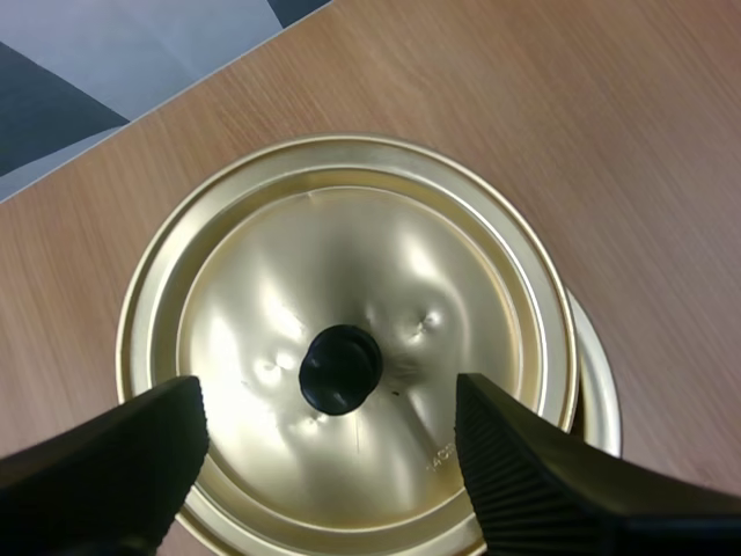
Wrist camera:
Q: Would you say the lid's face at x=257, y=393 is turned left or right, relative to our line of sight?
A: Left
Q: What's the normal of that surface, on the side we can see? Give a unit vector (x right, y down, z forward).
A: x=-0.14, y=-0.09, z=-0.99
